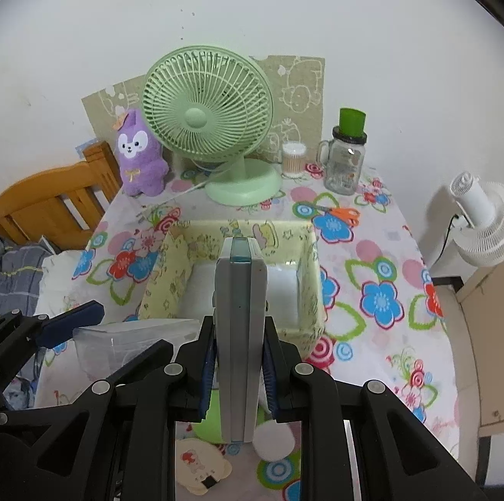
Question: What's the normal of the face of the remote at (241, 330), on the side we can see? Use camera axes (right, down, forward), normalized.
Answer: (0.04, 0.20, -0.98)

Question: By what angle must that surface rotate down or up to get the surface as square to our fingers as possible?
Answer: 0 degrees

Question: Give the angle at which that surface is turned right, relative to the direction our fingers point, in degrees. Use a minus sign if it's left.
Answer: -1

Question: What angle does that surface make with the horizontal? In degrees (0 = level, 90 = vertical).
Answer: 51 degrees

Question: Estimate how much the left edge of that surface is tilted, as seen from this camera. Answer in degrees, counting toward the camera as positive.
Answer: 0

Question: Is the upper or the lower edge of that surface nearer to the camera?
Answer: Upper

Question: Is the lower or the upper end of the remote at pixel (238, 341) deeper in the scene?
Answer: Lower

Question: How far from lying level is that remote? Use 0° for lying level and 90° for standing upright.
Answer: 51 degrees

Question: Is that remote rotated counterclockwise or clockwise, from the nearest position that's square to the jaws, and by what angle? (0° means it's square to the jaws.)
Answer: 0 degrees

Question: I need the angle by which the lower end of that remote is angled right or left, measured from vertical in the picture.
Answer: 1 degree left

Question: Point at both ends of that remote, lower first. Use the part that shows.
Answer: (237, 443) and (240, 237)

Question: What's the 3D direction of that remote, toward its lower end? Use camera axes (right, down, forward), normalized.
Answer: (-0.02, 0.98, 0.21)

